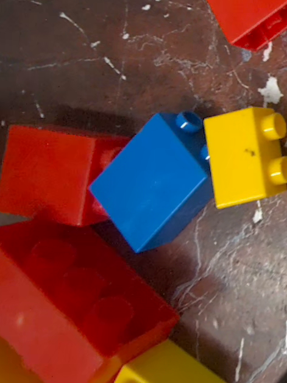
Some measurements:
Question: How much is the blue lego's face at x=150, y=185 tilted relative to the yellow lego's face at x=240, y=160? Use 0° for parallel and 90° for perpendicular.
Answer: 1 deg

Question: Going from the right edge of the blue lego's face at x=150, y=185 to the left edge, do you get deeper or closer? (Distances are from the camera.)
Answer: Deeper

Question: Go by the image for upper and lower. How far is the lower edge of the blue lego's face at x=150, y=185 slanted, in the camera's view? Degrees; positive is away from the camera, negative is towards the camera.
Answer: 6

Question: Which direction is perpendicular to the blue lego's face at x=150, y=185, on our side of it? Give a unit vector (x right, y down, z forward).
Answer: (-0.69, 0.09, -0.71)

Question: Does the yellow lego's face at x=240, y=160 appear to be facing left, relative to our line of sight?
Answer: Yes

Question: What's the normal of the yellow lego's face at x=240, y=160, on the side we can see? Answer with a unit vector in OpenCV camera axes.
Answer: (-0.68, 0.08, -0.73)

